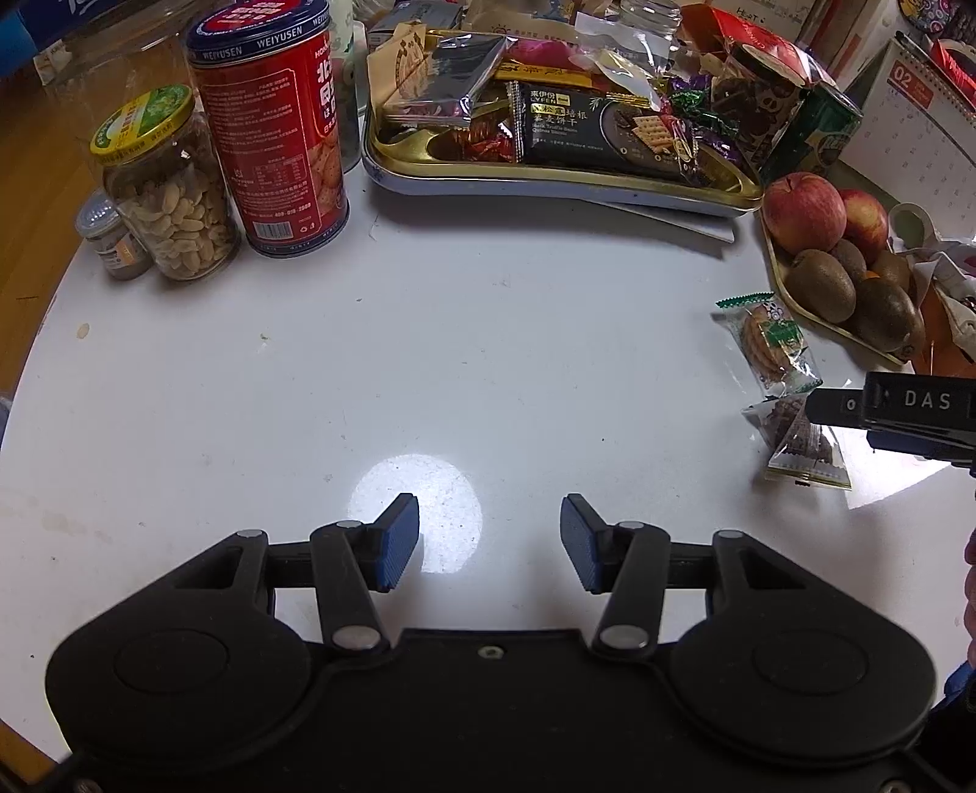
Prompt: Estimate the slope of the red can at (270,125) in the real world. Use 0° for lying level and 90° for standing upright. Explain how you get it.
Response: Ends: upper (242,1); lower (308,251)
Axis, lower to upper (right, down, forward): [0.08, -0.40, -0.91]
Up: [0.12, -0.40, -0.91]
Result: 88°.

